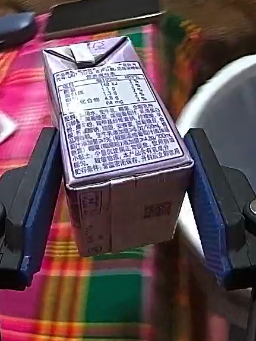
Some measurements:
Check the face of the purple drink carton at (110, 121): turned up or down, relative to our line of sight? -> Up.
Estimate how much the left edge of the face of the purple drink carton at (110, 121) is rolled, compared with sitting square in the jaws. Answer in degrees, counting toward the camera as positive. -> -1
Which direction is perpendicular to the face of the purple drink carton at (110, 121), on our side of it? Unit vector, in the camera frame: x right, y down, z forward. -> [0.00, -0.55, -0.83]
